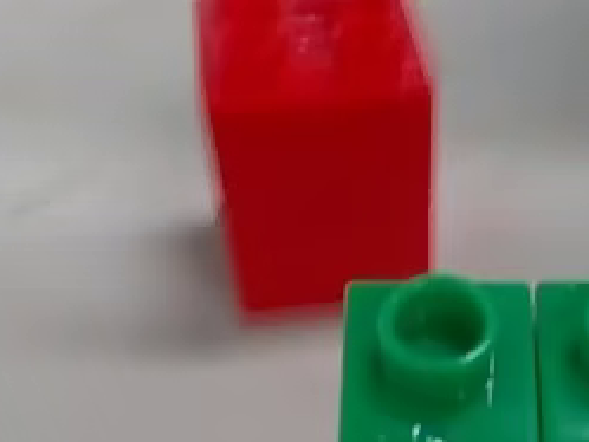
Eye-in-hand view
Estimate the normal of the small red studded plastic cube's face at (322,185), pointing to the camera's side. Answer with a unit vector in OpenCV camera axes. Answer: (-0.01, 0.49, -0.87)
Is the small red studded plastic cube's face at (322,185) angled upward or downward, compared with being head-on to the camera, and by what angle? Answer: down by 27°
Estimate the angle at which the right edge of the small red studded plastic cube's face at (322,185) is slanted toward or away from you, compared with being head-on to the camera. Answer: 0°
